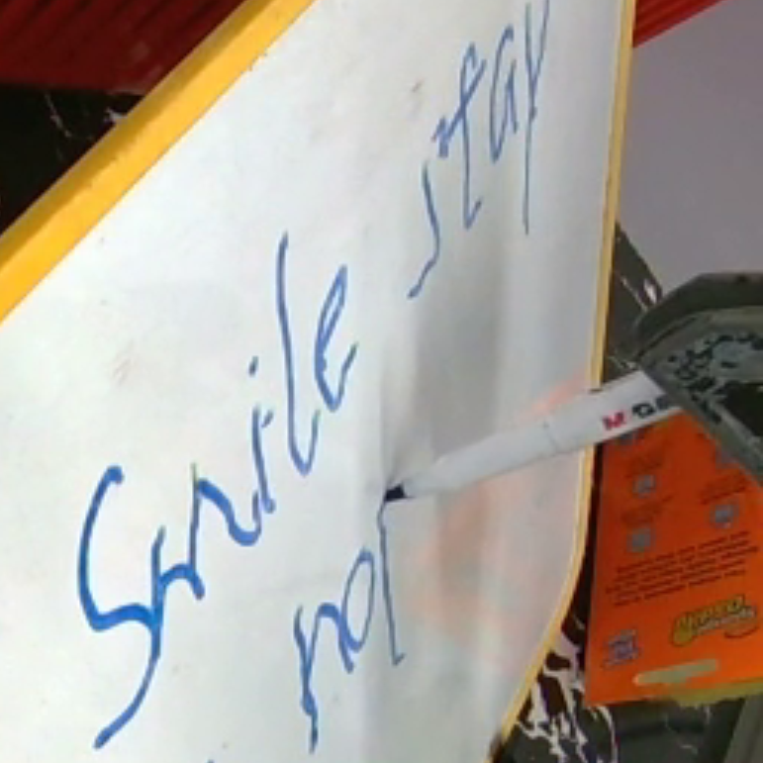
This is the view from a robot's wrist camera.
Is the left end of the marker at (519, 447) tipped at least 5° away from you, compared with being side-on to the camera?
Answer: yes
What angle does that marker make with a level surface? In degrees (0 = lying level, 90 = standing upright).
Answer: 88°
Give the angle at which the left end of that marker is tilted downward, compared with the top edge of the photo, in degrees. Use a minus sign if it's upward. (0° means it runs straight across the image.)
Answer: 21
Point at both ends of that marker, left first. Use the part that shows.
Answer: (386, 497) and (671, 390)
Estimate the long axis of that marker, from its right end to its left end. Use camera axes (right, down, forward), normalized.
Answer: x=-0.78, y=0.36, z=0.50
